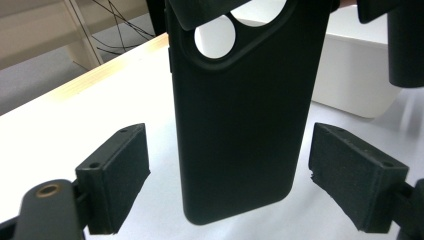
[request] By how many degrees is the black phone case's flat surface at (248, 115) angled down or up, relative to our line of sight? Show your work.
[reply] Normal (right, down, forward): [0.30, 0.41, -0.86]
Result: down by 26°
